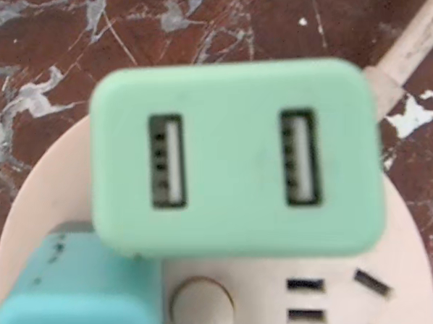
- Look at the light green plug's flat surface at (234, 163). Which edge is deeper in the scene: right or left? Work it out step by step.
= Normal (right, down, forward): (0.13, 0.07, -0.99)
Result: The right edge
